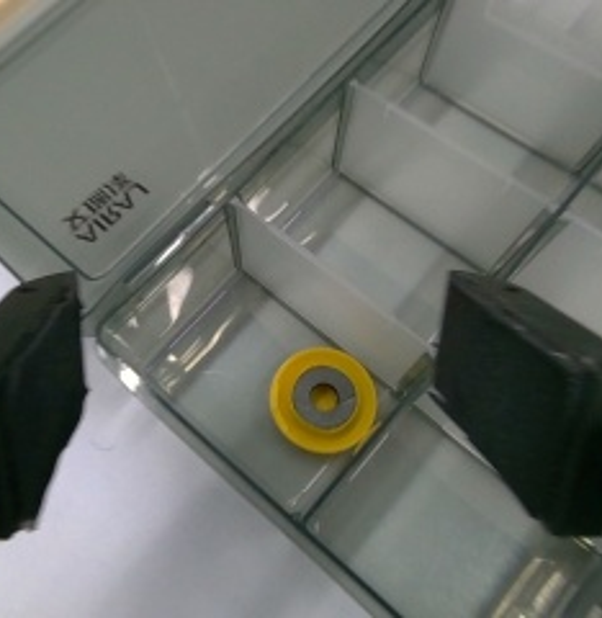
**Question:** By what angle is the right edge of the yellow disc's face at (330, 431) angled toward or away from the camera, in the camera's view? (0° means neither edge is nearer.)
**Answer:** 5 degrees away.

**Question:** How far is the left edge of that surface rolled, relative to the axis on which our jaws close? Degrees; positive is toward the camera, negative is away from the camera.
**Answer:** -6

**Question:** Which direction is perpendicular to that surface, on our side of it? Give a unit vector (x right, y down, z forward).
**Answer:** (0.04, -0.28, -0.96)

